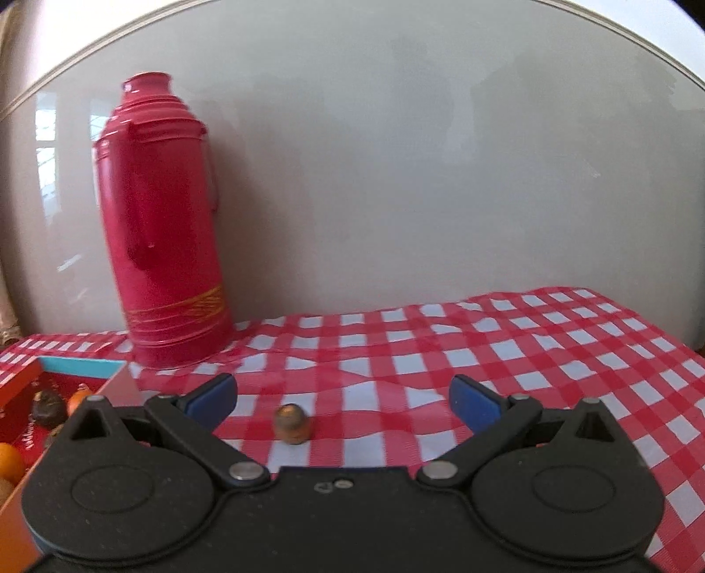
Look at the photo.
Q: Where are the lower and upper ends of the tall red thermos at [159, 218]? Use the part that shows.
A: [187, 364] and [156, 71]
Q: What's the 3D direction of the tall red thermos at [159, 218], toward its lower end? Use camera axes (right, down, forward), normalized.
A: [0.02, 0.95, 0.31]
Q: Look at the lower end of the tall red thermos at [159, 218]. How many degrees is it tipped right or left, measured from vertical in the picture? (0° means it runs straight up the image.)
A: 6 degrees right
